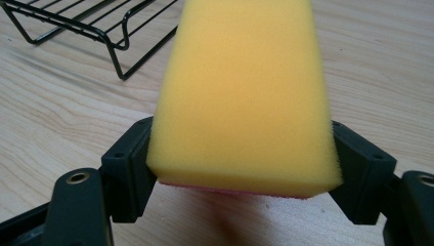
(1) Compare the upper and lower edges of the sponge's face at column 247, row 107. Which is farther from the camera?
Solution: the upper edge
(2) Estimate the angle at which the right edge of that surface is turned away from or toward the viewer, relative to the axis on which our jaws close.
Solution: 0°
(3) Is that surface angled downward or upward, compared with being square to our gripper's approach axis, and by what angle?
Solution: upward by 42°
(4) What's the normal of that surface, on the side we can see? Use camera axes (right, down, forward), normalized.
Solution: [0.00, -0.41, -0.91]
